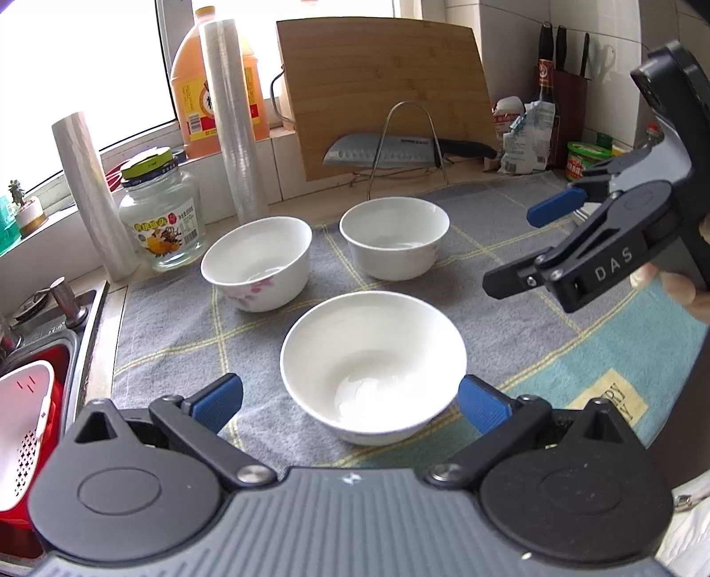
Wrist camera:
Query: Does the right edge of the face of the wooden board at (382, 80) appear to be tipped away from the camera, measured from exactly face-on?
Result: Yes.
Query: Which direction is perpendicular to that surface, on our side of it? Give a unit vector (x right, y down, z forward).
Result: [0.34, 0.27, -0.90]
